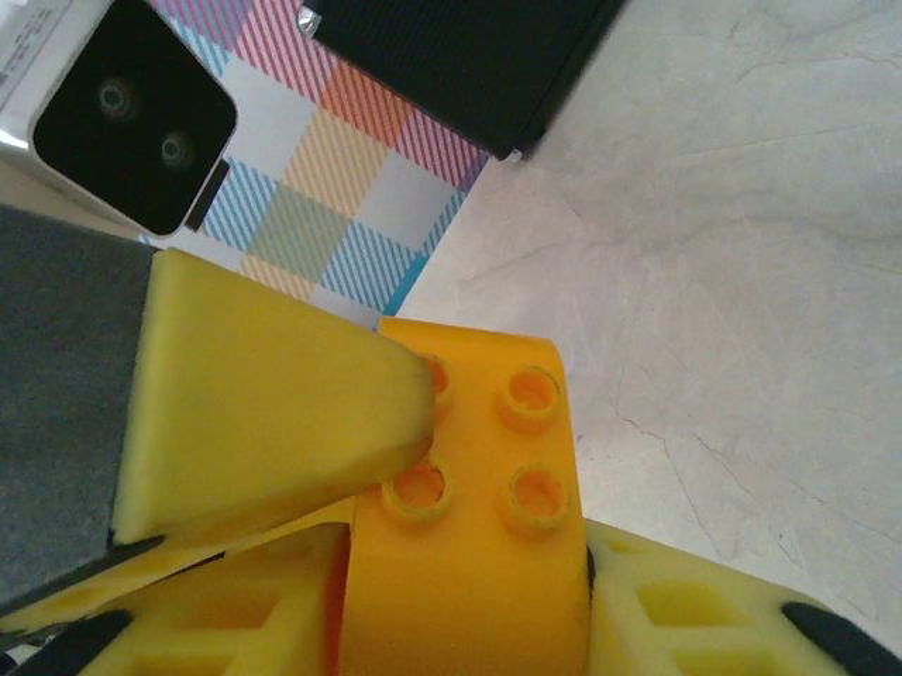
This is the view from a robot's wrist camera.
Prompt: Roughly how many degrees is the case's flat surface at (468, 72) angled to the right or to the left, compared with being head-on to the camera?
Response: 20° to the right

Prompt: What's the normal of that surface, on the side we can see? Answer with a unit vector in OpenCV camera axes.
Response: x=0.31, y=0.49, z=-0.81

